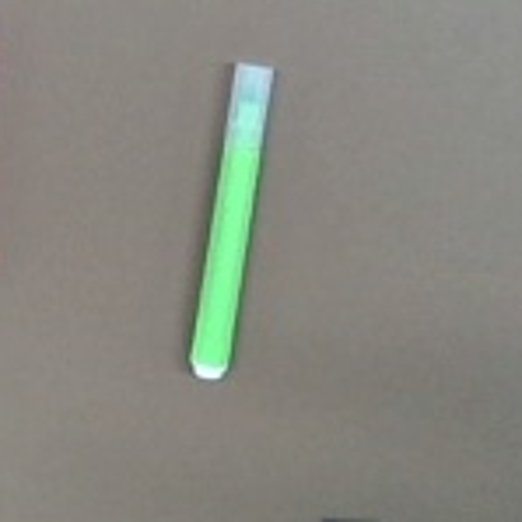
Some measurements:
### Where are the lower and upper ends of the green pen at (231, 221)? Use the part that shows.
(207, 380) and (255, 65)

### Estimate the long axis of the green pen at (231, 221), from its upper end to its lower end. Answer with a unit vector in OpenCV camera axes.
(-0.16, 0.97, 0.18)

